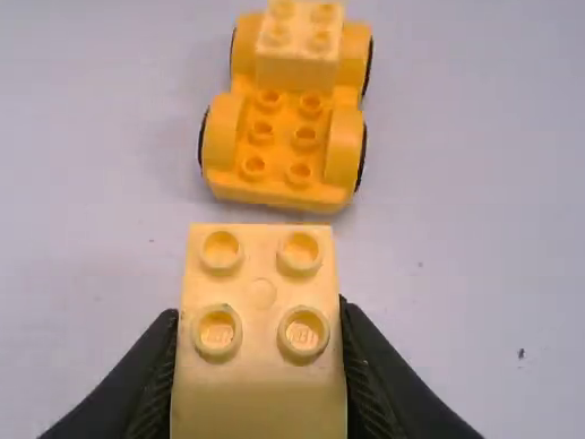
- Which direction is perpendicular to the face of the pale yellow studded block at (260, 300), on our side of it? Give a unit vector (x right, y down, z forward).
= (0.05, -0.37, -0.93)
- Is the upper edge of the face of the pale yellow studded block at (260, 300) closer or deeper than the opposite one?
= Deeper.
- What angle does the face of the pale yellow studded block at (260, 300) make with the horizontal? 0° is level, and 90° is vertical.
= 4°.
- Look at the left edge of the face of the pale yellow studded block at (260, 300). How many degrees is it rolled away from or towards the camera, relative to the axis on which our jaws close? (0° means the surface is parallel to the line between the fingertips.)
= Away from the camera by 1°.
